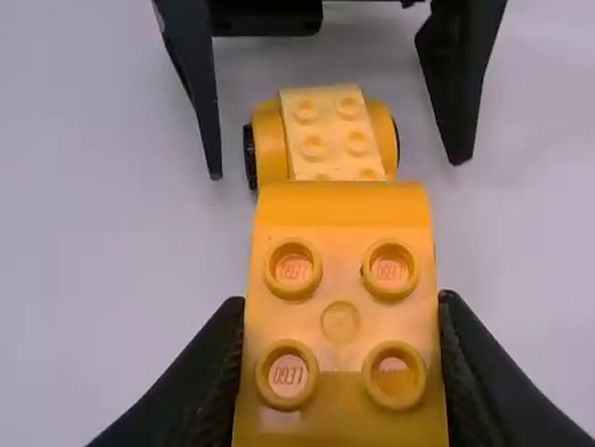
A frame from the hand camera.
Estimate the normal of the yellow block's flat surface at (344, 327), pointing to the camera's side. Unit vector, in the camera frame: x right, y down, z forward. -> (-0.06, -0.26, -0.96)
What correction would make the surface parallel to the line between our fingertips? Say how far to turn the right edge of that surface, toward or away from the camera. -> Turn it toward the camera by 1°.
